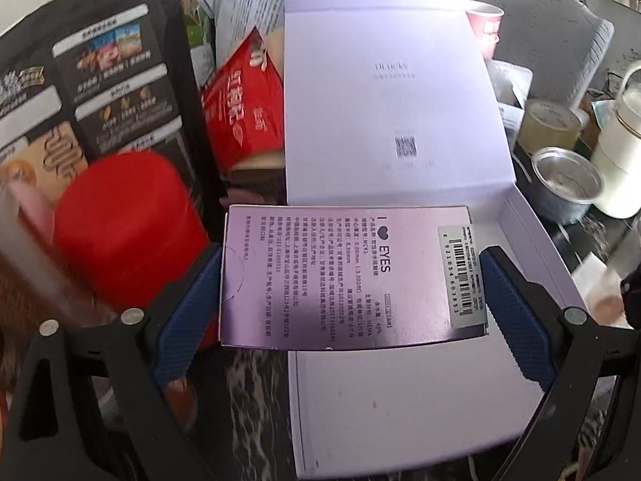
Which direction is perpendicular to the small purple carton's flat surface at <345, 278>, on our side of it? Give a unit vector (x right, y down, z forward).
x=0.00, y=-0.28, z=-0.96
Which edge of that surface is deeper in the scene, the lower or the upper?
Upper
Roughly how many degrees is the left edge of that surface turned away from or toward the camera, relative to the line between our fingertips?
4 degrees toward
